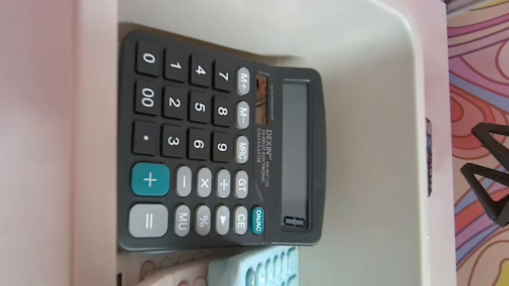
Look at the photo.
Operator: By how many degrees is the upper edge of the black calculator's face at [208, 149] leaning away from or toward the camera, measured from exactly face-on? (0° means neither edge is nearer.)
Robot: 6 degrees away
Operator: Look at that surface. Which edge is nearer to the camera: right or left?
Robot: Left
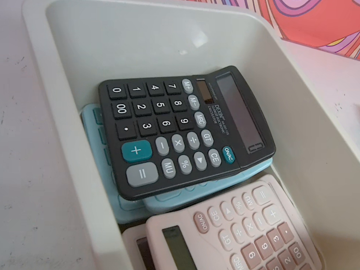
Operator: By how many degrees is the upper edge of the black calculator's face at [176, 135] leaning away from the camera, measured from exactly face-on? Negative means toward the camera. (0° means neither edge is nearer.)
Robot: 34
